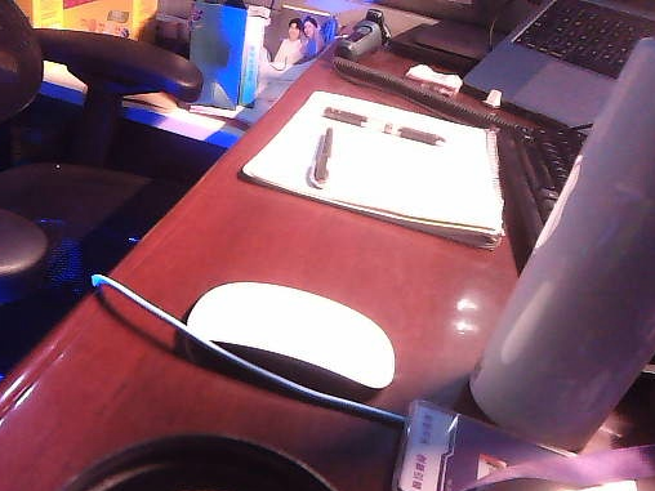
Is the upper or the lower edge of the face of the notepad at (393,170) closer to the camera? Lower.
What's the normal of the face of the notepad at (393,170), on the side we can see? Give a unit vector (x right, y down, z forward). x=0.21, y=-0.86, z=-0.47
